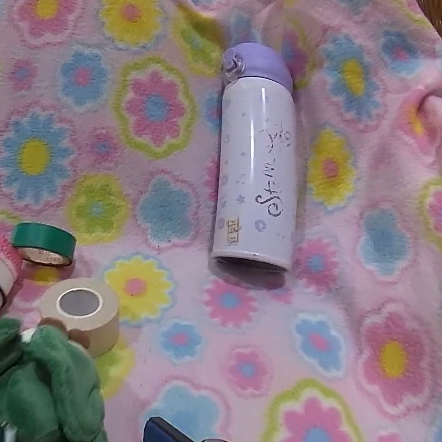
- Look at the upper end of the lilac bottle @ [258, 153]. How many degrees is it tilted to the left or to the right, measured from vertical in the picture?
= 1° to the right
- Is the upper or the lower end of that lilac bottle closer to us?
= The lower end
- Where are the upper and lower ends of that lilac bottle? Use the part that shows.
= [252, 43] and [250, 266]
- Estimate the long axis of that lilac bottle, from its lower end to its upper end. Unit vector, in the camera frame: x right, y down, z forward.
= (0.12, -0.96, 0.25)
